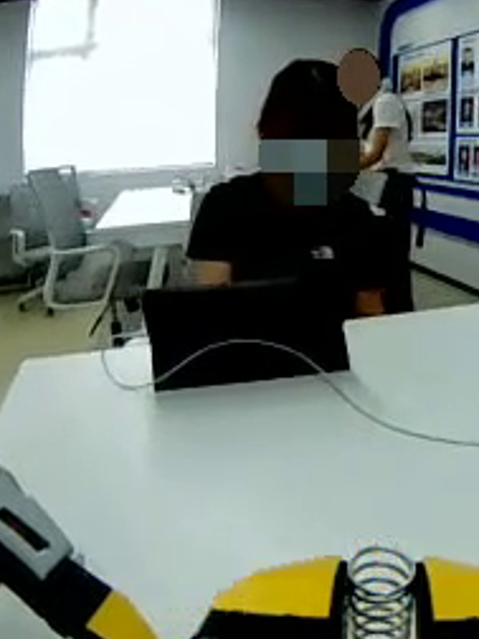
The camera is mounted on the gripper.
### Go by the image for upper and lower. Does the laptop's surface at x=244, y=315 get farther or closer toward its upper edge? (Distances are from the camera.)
Closer

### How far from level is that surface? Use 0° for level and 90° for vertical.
77 degrees

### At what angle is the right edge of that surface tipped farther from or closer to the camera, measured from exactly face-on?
5 degrees farther from the camera

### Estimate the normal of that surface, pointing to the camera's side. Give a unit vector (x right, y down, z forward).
[0.07, 0.50, -0.86]

